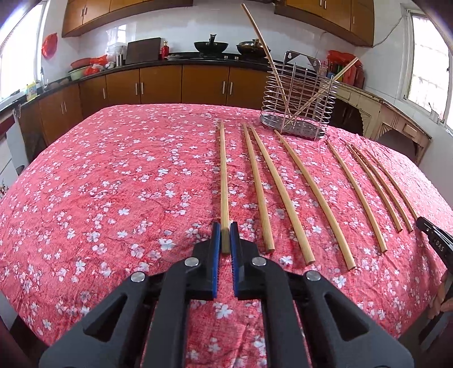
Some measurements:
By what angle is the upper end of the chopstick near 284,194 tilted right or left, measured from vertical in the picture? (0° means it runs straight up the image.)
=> 24 degrees left.
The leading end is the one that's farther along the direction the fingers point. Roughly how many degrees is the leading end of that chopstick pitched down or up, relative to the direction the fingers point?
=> 25 degrees up.
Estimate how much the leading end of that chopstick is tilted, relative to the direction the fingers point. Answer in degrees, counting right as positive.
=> -4
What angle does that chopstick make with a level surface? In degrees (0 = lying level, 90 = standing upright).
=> 0 degrees.
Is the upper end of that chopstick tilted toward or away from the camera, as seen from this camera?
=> Away from the camera.
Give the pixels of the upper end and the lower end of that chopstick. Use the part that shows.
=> 251,126 and 311,263
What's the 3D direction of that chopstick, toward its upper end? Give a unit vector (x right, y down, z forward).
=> [-0.07, -0.64, 0.77]
